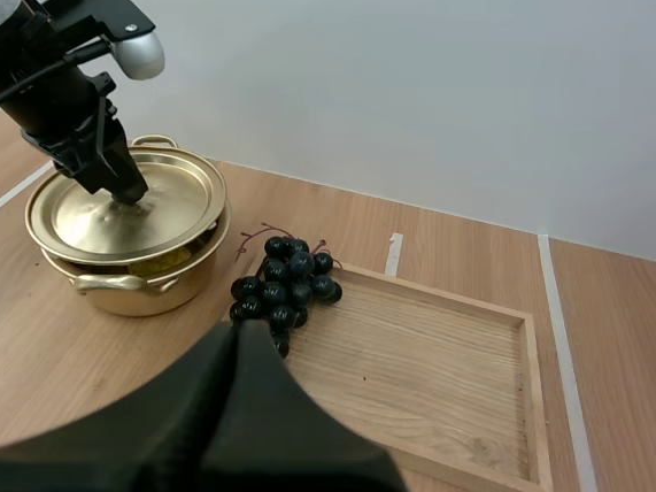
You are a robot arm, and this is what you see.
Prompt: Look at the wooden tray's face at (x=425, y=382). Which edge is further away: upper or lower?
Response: The upper edge.

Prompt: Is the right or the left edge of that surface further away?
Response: The right edge.

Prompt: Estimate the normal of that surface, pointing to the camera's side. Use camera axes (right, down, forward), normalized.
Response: x=0.11, y=-0.71, z=-0.69

